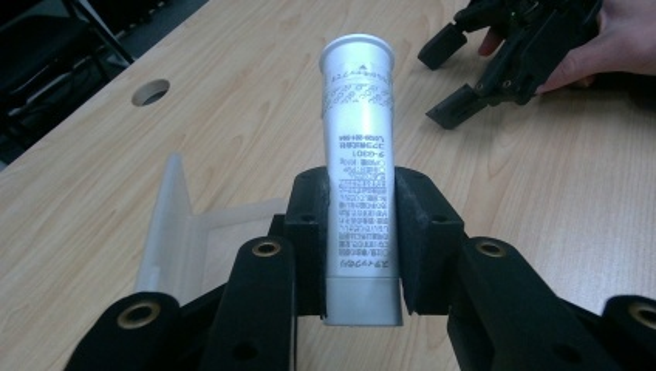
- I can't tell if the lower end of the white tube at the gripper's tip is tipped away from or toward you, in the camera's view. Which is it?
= Toward.
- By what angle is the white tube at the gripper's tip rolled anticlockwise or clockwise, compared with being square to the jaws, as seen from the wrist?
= 3° clockwise.
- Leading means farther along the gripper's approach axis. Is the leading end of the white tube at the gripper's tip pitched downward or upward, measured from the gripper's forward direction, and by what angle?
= 55° up.
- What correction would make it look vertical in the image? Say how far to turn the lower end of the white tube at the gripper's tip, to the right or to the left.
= Turn it 1° right.
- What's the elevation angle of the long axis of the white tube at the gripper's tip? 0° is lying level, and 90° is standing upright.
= 18°.
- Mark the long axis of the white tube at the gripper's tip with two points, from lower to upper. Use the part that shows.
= x=358, y=325 and x=363, y=34
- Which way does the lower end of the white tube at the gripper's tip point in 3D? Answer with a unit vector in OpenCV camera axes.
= x=-0.04, y=0.96, z=-0.28
